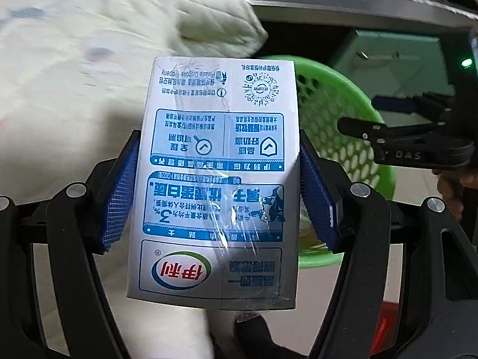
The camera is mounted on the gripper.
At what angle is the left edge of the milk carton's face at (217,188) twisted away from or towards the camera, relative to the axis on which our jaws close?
1 degree away
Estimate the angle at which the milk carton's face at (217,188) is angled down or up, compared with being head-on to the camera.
5 degrees up
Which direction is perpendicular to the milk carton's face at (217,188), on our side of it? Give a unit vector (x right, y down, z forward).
x=0.07, y=-0.13, z=-0.99
